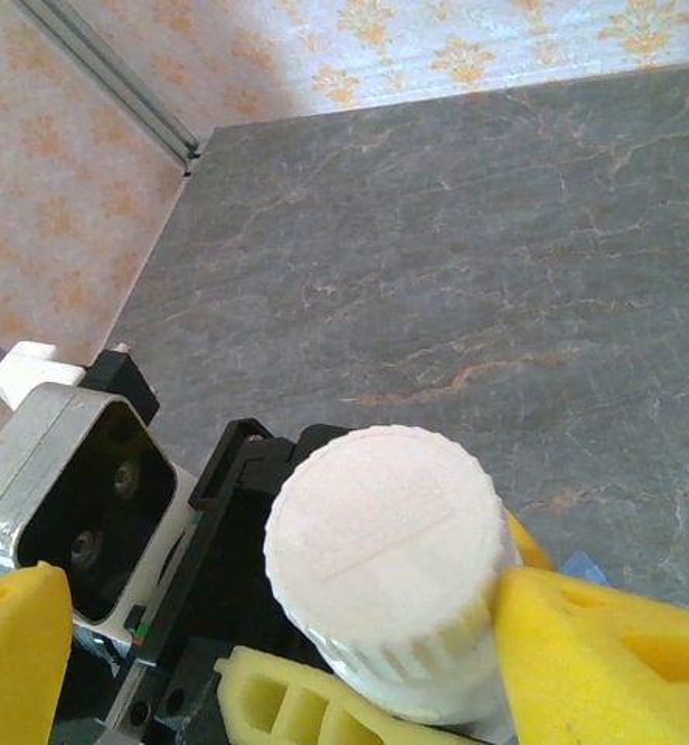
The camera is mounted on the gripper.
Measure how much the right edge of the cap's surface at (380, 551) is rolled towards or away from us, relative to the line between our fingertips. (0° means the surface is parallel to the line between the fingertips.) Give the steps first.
Normal (right, down, forward): (-0.27, -0.57, -0.78)
Line between the fingertips: (0.99, 0.00, 0.11)
Result: 20° towards

